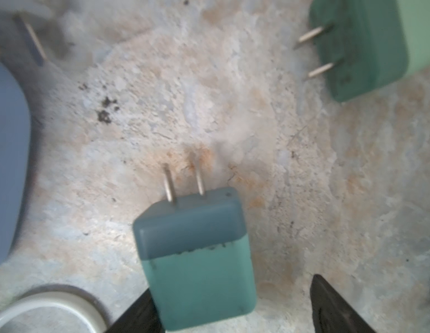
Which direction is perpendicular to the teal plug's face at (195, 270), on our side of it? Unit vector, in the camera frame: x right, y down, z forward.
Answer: (-0.03, 0.10, -0.99)
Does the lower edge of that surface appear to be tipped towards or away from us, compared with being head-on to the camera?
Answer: Away
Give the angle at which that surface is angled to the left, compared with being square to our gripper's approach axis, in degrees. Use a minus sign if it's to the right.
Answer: -4
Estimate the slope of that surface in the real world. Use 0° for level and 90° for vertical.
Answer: 1 deg
